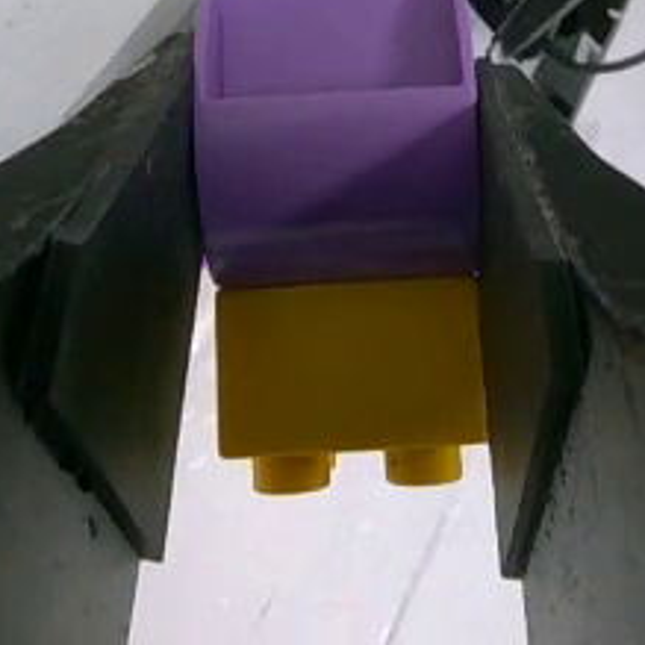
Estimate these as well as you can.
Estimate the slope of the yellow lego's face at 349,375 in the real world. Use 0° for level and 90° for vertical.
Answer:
44 degrees
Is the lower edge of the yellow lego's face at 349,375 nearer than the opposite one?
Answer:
nope
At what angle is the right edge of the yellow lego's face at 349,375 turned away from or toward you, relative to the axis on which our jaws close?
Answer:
toward me by 1 degree
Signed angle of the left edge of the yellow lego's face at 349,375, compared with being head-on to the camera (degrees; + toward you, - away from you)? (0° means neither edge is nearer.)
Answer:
-4
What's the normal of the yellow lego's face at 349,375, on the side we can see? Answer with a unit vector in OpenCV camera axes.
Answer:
(-0.08, 0.15, -0.99)
